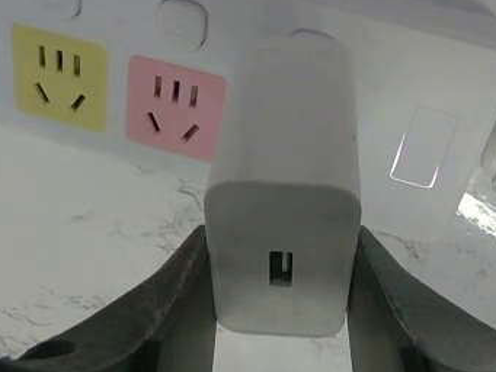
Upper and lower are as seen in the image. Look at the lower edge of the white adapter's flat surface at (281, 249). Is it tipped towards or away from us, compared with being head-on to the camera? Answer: away from us
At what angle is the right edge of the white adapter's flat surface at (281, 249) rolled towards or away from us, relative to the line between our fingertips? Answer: 3 degrees towards us
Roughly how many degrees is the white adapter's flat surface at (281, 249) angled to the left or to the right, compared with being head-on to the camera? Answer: 5 degrees to the left
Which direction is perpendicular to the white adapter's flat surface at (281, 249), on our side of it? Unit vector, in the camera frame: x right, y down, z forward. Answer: (-0.11, 0.58, -0.81)
